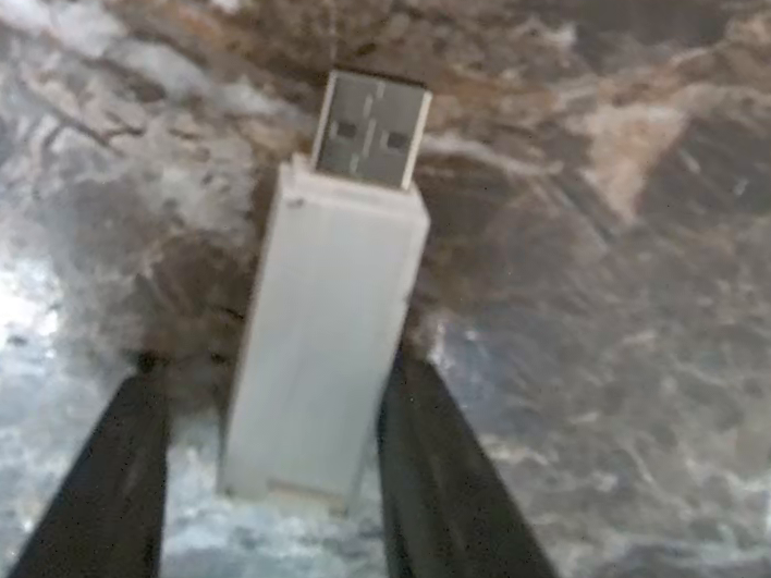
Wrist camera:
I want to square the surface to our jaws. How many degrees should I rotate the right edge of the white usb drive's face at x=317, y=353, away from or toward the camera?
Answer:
turn it 1 deg away from the camera
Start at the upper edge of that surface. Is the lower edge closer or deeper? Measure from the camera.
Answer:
deeper
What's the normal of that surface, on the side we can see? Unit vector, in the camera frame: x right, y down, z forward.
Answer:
[0.11, 0.52, -0.85]
